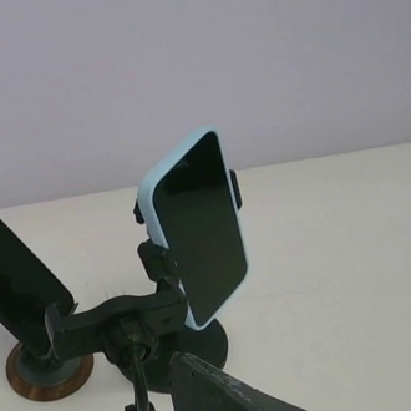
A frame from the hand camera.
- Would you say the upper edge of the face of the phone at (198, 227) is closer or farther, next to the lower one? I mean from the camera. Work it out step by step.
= Normal (right, down, forward): x=0.81, y=0.22, z=-0.55
Result: closer
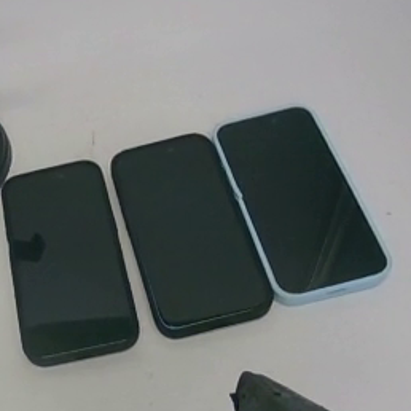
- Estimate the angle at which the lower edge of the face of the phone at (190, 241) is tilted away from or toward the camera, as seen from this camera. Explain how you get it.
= Normal (right, down, forward): x=0.03, y=-0.59, z=-0.81
Result: toward the camera by 33 degrees
